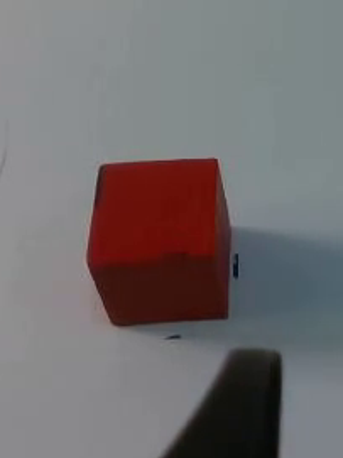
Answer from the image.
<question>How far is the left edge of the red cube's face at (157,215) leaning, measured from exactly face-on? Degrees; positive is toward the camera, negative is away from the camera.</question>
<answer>-13</answer>
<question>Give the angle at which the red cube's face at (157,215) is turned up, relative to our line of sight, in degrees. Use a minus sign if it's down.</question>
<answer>37</answer>
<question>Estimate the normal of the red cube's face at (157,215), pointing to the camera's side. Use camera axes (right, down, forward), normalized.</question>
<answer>(-0.18, -0.59, -0.79)</answer>
